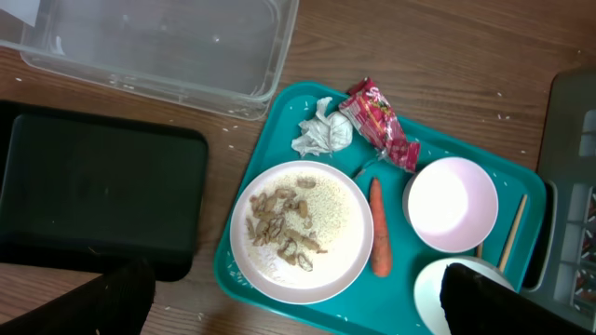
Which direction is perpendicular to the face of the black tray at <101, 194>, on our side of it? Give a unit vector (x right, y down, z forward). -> x=0.08, y=-0.02, z=-1.00
